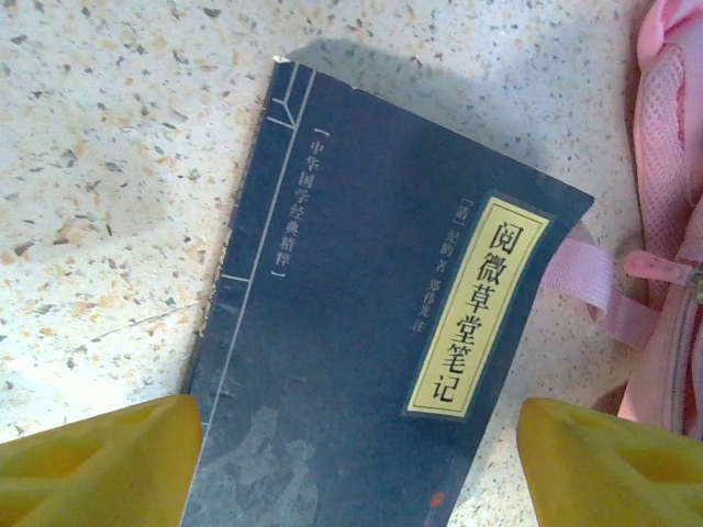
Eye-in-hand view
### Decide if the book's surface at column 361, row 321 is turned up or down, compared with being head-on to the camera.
down

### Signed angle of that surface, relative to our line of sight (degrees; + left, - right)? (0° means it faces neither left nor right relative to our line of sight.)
-26

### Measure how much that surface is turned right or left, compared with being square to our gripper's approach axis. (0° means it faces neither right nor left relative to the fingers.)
24 deg right

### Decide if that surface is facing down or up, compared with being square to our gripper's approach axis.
up

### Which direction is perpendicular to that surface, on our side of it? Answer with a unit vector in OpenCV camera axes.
x=0.38, y=0.26, z=-0.89

